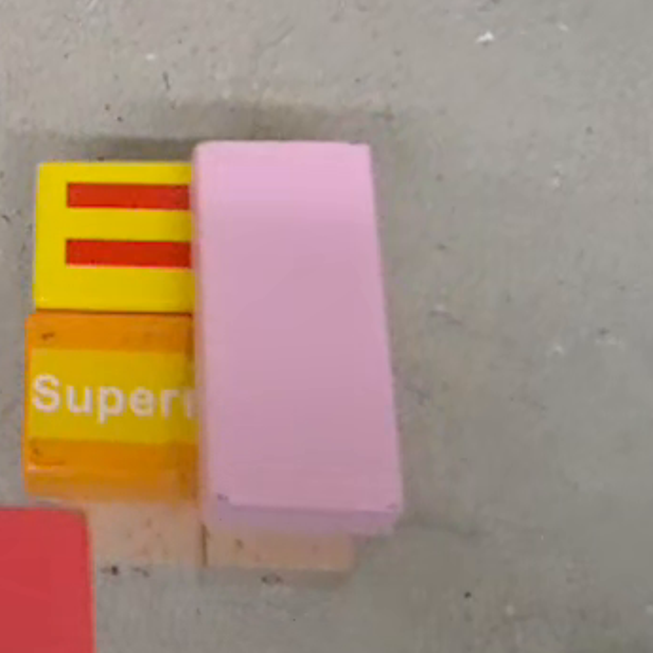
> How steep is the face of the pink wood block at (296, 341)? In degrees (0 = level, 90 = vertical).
1 deg
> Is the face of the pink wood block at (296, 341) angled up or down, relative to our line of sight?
up
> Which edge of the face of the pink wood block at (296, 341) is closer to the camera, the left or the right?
left
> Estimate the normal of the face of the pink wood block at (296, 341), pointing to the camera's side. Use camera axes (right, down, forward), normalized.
(0.15, -0.36, -0.92)
